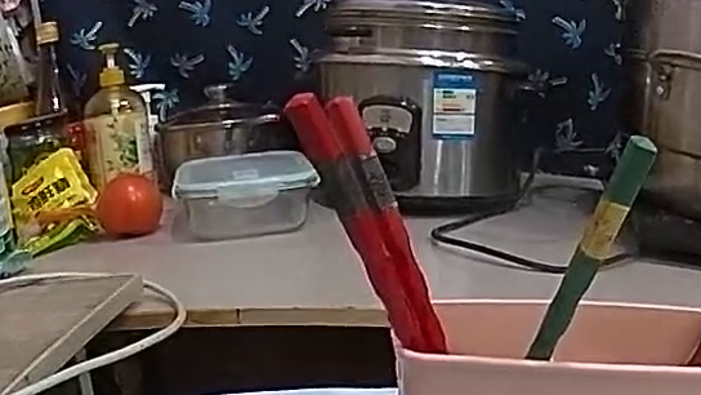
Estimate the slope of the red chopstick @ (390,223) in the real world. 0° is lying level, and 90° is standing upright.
61°
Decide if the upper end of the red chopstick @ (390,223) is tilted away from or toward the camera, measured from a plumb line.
toward the camera
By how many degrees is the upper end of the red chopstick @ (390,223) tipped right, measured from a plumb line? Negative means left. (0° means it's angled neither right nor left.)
-16
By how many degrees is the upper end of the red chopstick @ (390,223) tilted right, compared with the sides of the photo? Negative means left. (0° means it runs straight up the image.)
-22
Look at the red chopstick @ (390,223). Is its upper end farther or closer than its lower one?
closer
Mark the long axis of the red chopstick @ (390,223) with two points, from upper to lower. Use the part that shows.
(338,96) and (439,353)
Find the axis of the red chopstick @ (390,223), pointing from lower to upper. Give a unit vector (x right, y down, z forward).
x=-0.32, y=-0.77, z=-0.56
